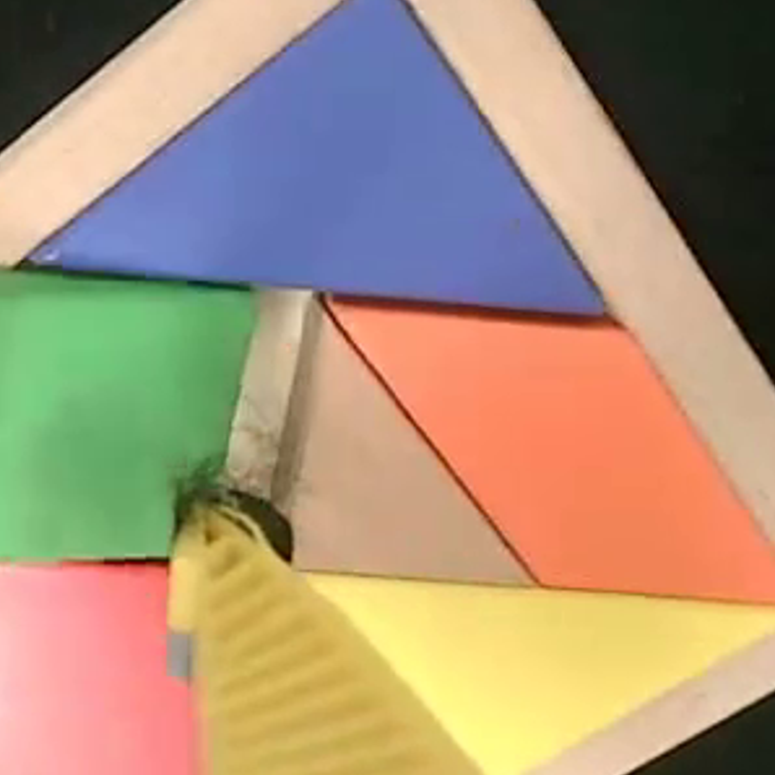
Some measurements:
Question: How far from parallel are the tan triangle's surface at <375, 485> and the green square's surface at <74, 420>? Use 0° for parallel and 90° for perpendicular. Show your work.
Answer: Normal (right, down, forward): (0.22, 0.47, -0.86)
Other normal: (0.52, 0.25, -0.82)
Result: 21 deg.

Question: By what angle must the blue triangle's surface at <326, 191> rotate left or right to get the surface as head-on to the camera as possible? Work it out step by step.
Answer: Normal (right, down, forward): (0.25, 0.46, -0.85)
Result: Turn it 13 deg left.

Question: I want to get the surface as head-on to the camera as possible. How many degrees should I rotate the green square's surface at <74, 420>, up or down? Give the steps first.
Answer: Normal (right, down, forward): (0.52, 0.25, -0.82)
Result: Turn it 17 deg up.

